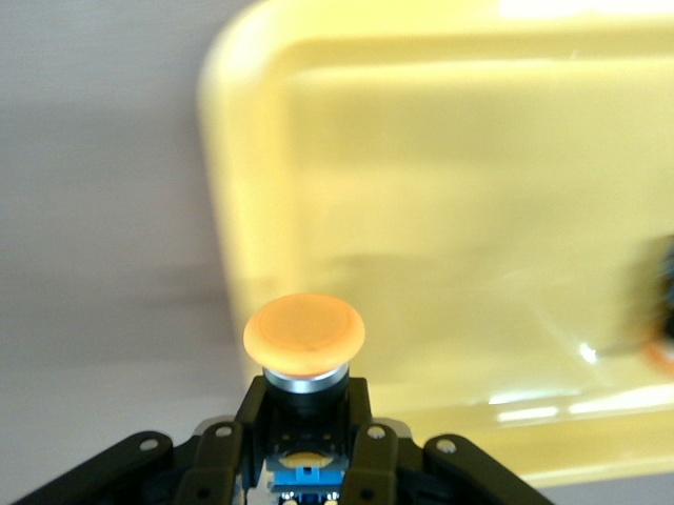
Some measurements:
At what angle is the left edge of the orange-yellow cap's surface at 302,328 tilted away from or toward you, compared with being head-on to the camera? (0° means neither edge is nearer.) 0 degrees
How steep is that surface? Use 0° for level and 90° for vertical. 80 degrees
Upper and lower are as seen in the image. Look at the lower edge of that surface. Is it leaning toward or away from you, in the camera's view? Toward me
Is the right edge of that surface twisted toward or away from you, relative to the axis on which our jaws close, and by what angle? 3 degrees away from me
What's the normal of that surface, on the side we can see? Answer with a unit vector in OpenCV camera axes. [0.05, -0.82, -0.57]
